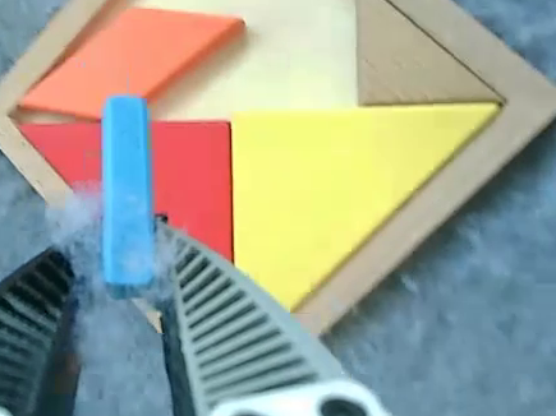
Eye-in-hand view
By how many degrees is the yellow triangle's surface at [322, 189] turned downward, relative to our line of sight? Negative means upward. 2
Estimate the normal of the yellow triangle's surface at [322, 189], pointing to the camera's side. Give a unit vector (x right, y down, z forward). (-0.06, 0.07, -1.00)
